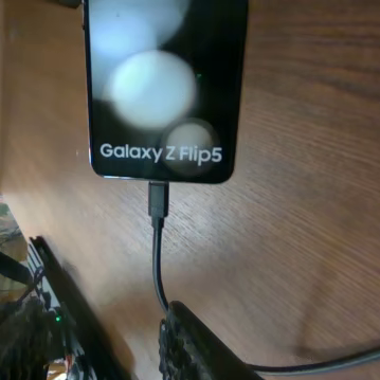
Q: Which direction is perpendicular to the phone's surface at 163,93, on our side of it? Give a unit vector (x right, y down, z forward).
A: x=-0.05, y=0.32, z=-0.94
